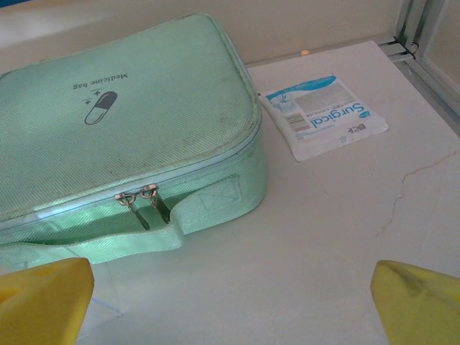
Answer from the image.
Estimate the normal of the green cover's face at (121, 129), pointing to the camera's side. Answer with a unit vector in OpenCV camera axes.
(-0.20, -0.59, -0.78)

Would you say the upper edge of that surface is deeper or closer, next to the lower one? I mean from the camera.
deeper

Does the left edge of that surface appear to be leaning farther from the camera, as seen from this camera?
yes

